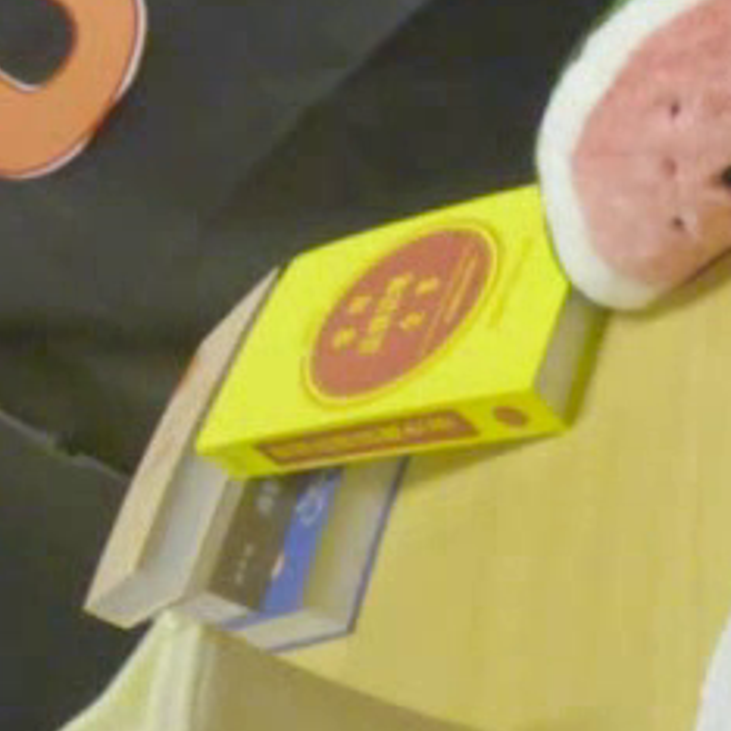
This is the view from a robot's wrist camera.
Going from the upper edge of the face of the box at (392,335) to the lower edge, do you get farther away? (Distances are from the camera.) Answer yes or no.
no
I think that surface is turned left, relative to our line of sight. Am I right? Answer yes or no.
yes
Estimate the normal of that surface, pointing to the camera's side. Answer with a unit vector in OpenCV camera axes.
[-0.62, -0.55, -0.56]
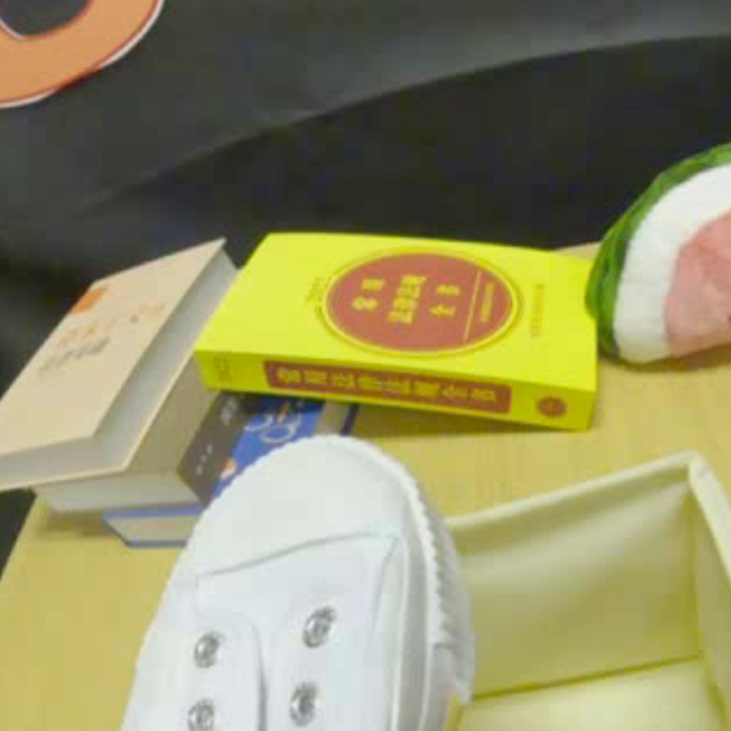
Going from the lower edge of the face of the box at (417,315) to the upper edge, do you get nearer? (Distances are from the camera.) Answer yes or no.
no
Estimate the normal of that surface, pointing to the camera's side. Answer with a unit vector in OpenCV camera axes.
[-0.07, -0.73, -0.69]
